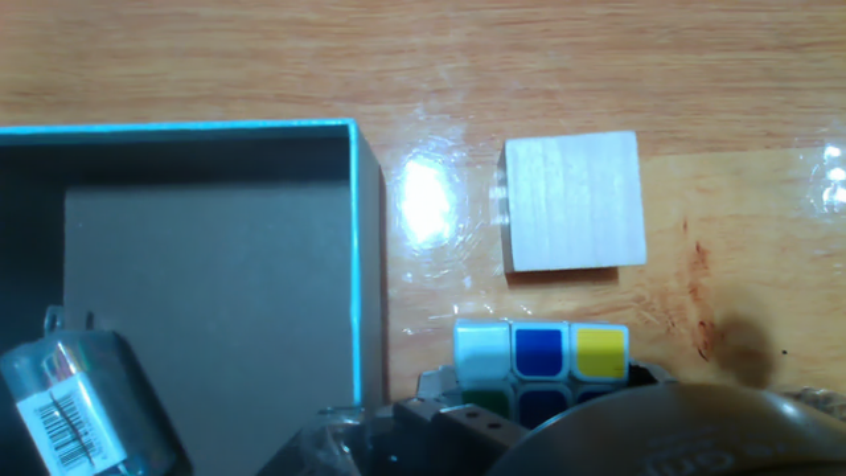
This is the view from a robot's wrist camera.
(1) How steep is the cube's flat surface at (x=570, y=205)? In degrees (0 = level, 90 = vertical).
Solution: 1°
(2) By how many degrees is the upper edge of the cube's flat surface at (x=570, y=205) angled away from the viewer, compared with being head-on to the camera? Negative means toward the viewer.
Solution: 7
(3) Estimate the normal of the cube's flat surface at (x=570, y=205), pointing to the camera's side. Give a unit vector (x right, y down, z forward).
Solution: x=-0.05, y=-0.07, z=-1.00
